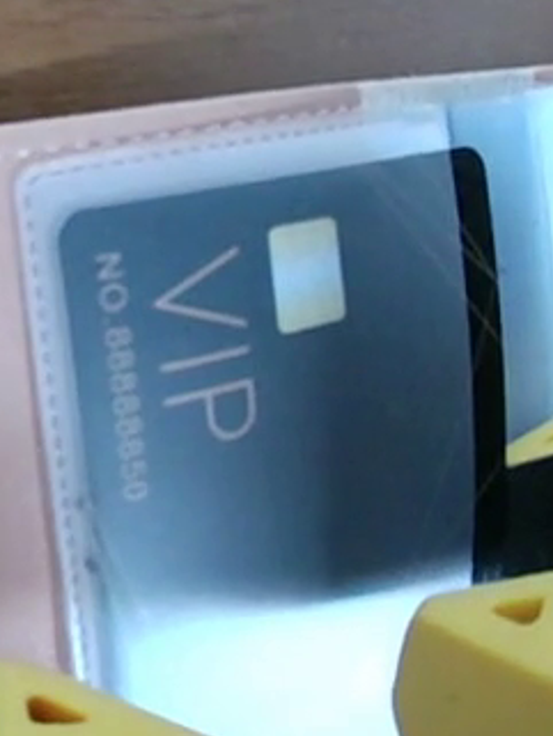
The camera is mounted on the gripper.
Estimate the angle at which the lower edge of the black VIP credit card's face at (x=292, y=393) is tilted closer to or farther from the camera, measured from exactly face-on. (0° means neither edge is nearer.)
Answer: Farther by 3°
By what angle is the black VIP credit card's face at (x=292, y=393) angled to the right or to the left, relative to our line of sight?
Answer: Right by 43°
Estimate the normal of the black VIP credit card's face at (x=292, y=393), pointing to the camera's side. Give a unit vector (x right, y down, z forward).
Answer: x=0.66, y=0.02, z=-0.75
